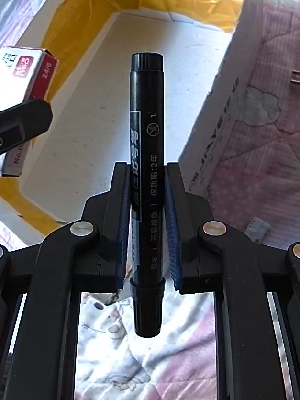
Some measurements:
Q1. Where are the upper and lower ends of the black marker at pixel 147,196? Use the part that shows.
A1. 148,52 and 145,337

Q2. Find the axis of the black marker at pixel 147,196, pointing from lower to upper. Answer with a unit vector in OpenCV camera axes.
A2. (0.01, -0.97, -0.23)

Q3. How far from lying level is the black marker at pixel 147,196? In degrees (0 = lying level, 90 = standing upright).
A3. 20 degrees

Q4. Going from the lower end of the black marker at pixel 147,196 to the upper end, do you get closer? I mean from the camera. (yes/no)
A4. Yes

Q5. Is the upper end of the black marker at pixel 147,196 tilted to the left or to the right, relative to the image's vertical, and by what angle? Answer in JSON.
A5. {"direction": "right", "degrees": 1}

